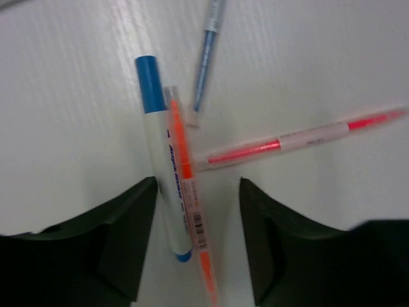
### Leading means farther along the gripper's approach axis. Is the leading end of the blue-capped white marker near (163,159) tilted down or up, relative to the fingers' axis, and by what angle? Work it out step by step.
Ends: upper (143,56); lower (183,262)
Axis, lower to upper (right, down, forward): [-0.16, -0.97, -0.19]
Fingers: [0.00, -0.76, 0.65]
Result: up by 52 degrees

